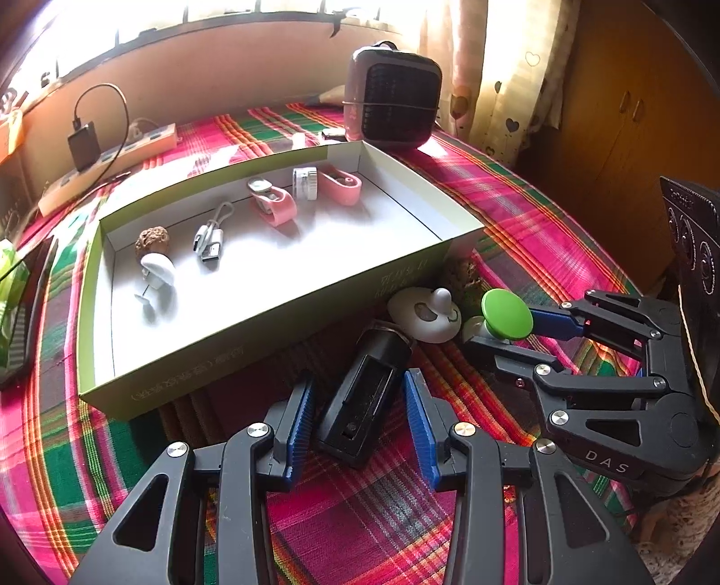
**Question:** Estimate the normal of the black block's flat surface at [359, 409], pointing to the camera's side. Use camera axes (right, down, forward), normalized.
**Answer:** (0.16, -0.60, -0.79)

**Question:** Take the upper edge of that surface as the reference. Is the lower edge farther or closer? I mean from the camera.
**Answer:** closer

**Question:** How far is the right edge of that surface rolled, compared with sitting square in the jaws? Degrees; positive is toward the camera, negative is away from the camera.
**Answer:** -8

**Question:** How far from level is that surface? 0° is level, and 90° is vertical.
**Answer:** 3 degrees

